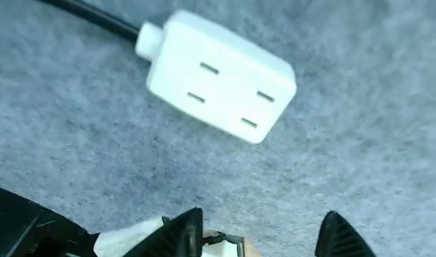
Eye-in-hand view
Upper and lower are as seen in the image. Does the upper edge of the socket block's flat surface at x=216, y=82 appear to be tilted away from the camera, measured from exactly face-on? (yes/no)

No.

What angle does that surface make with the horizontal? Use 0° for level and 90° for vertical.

2 deg.

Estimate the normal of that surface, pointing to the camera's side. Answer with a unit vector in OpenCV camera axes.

[-0.12, 0.58, -0.80]

